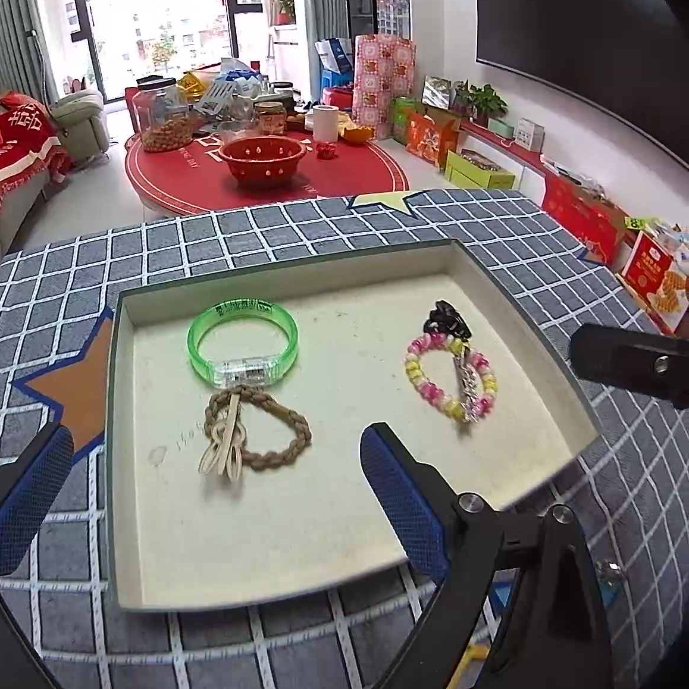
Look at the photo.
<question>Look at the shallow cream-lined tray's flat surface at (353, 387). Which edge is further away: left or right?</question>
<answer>the right edge</answer>
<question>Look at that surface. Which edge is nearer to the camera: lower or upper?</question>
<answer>the lower edge</answer>
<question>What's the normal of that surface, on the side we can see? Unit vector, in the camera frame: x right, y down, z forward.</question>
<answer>x=0.14, y=-0.66, z=-0.74</answer>
